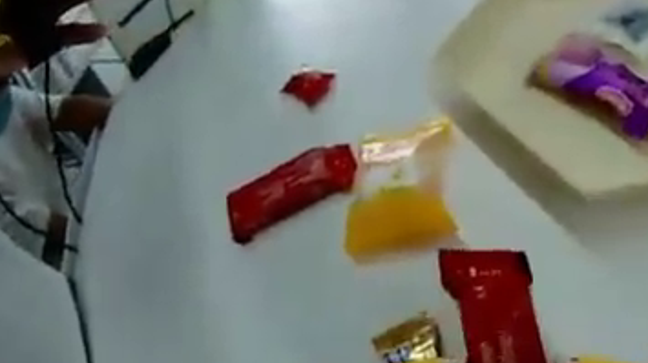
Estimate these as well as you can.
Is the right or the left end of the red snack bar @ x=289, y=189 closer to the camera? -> The right end.
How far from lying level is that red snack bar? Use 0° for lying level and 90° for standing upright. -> 1°.
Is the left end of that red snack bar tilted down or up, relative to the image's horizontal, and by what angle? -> Down by 27°.
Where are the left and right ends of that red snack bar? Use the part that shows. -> x=226, y=223 and x=354, y=157
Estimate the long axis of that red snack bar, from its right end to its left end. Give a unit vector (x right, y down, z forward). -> (-0.88, 0.41, 0.25)
